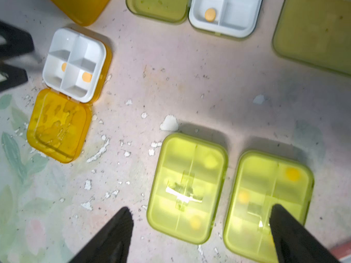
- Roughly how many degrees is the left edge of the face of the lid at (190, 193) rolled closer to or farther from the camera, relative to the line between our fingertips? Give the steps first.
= Normal (right, down, forward): (-0.24, 0.11, -0.96)
Line between the fingertips: (0.99, 0.01, -0.12)
Result: Farther by 7°.
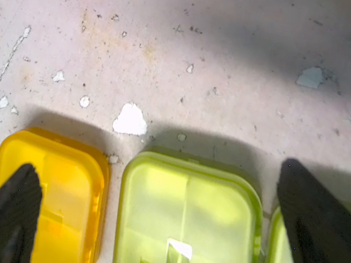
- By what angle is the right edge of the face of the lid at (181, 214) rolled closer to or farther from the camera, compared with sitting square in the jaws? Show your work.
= Normal (right, down, forward): (-0.26, 0.25, -0.93)
Line between the fingertips: (1.00, -0.01, 0.08)
Result: Closer by 20°.
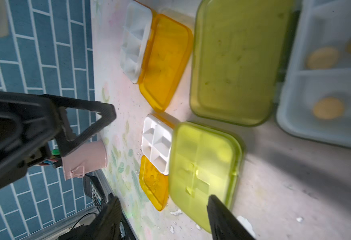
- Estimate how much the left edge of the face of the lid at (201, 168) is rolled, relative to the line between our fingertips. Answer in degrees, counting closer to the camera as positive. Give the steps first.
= Normal (right, down, forward): (-0.69, 0.12, -0.72)
Line between the fingertips: (0.99, 0.01, 0.11)
Result: -49
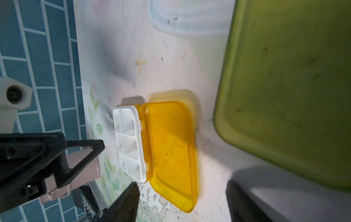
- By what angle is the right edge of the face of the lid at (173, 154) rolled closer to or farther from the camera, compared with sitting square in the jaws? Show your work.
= Normal (right, down, forward): (-0.66, 0.16, -0.74)
Line between the fingertips: (1.00, 0.01, -0.03)
Result: Closer by 39°.
